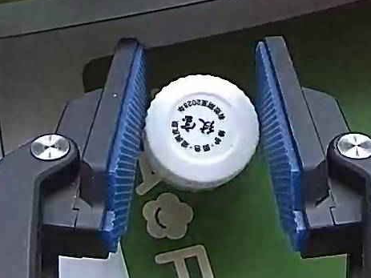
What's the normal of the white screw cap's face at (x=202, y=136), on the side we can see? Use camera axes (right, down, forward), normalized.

[0.10, -0.18, -0.98]

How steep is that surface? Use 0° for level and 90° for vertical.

2°

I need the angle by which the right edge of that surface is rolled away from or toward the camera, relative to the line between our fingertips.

away by 6°

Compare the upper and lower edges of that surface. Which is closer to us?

lower

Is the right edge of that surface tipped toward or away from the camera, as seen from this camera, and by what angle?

away by 8°

